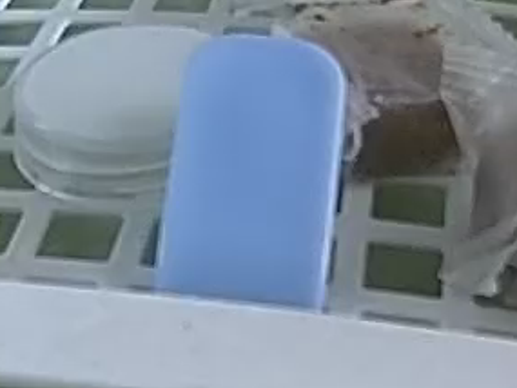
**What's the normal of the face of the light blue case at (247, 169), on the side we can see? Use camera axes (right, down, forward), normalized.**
(0.04, -0.41, -0.91)

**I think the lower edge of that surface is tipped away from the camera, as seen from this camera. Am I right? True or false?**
False.

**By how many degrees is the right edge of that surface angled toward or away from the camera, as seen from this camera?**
2 degrees away.

